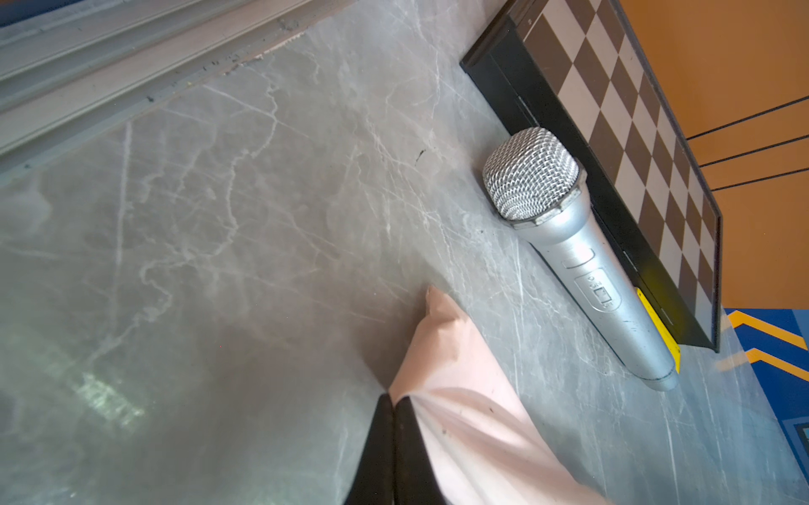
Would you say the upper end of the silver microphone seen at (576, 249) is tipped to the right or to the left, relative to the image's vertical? left
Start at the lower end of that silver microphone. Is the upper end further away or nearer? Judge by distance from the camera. nearer
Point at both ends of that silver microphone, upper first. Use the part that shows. (507, 140) and (665, 390)
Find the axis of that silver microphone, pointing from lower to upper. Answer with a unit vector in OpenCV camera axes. (-0.66, -0.63, -0.41)
